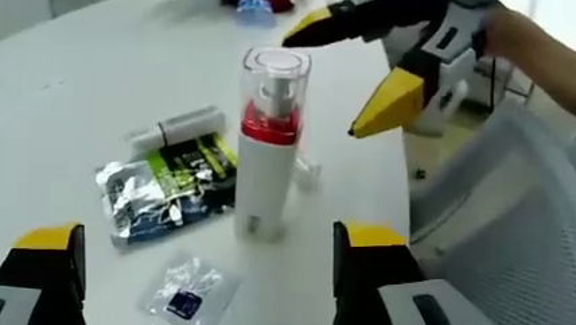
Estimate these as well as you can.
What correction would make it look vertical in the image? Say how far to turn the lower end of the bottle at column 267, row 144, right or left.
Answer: turn it right by 7°
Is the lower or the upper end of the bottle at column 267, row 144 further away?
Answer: the lower end
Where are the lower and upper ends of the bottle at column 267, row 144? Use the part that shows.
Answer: column 252, row 238 and column 277, row 48
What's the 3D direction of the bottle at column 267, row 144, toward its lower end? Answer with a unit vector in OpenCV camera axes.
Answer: [-0.15, 0.79, 0.60]
